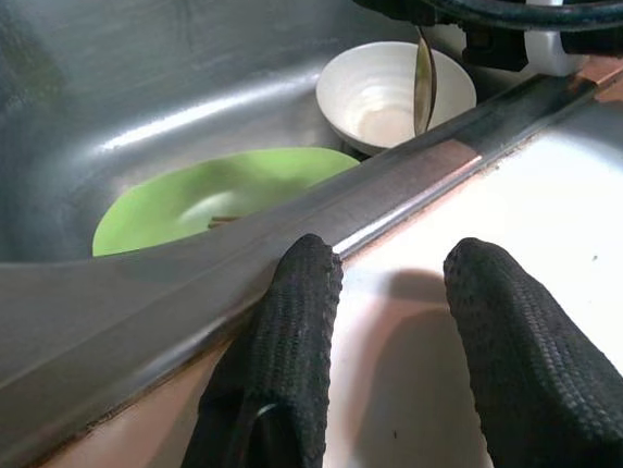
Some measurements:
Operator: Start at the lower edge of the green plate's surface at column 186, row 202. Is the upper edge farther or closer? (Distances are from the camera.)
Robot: farther
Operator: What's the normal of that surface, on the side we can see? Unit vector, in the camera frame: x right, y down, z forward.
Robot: (-0.04, -0.67, -0.74)
